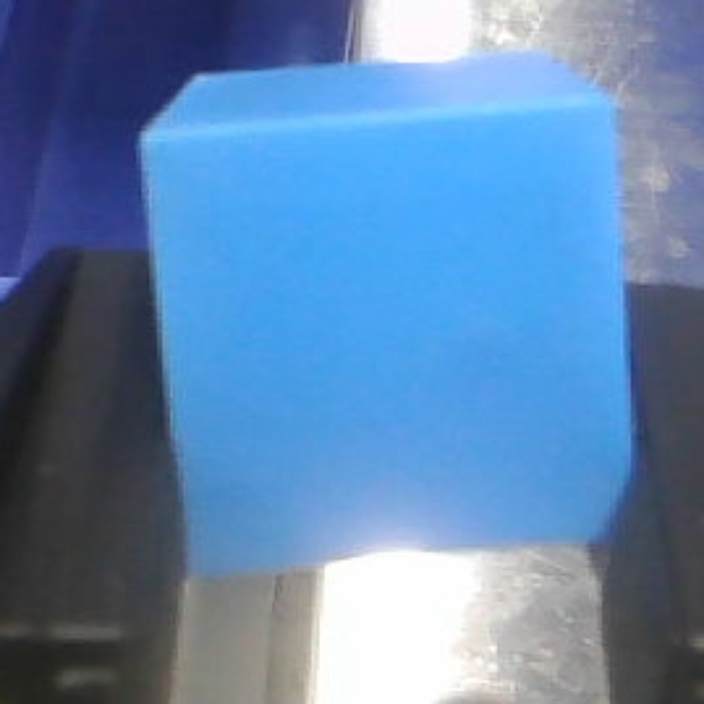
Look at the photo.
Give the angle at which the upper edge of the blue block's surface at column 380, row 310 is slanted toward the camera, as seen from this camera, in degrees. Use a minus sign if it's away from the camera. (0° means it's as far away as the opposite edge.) 33
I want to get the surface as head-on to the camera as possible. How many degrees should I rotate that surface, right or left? Turn it left by 3 deg
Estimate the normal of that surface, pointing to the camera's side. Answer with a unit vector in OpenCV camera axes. (0.03, 0.57, -0.82)
